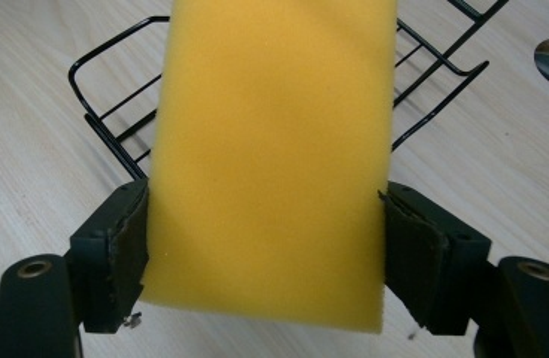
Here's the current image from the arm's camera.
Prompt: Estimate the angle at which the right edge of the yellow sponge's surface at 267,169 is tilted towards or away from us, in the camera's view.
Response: Away by 4 degrees.

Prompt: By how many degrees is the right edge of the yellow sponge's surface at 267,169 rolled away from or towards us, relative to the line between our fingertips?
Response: Towards by 3 degrees.

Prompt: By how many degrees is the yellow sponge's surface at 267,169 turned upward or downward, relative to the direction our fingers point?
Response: Up by 20 degrees.

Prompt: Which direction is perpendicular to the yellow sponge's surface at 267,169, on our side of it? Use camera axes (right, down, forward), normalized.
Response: (0.08, -0.04, -1.00)

